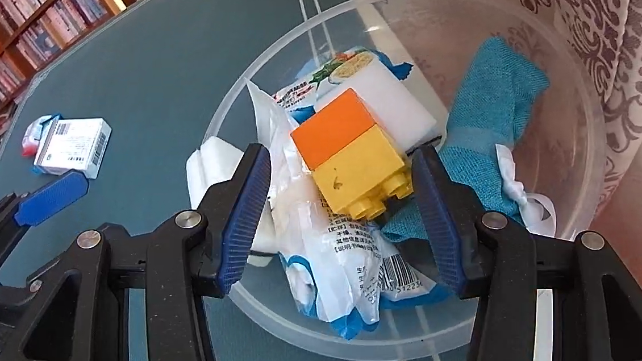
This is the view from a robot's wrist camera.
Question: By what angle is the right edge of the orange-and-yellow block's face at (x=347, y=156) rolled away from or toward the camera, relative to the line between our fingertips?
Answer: 24° toward the camera

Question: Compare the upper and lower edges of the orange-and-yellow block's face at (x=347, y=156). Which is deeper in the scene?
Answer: the upper edge

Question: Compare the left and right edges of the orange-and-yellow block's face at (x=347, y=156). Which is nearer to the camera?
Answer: the right edge

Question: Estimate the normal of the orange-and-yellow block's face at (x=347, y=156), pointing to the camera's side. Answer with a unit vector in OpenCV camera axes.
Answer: (-0.44, -0.14, -0.89)

